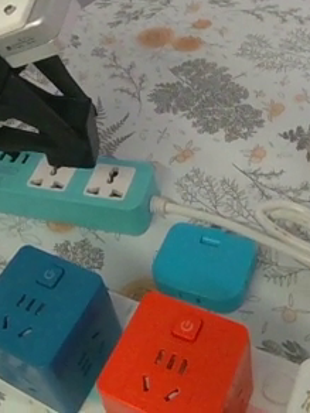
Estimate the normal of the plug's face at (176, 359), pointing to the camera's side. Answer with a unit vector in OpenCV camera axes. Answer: (-0.12, -0.62, -0.77)
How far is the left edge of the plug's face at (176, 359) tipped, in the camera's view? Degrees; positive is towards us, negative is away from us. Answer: -6
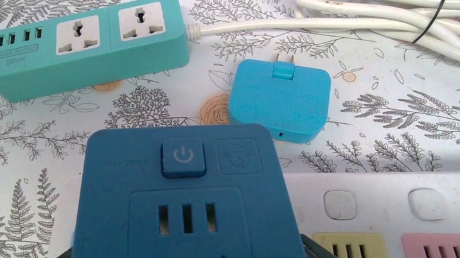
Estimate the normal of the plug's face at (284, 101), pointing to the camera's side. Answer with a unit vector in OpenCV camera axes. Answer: (0.03, -0.45, -0.89)
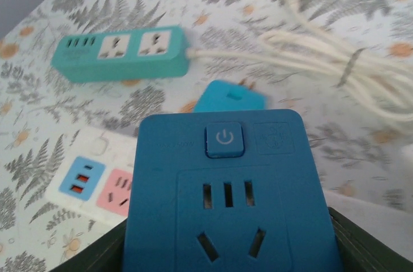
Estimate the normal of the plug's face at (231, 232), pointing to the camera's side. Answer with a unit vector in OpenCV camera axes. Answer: (-0.03, -0.45, -0.89)
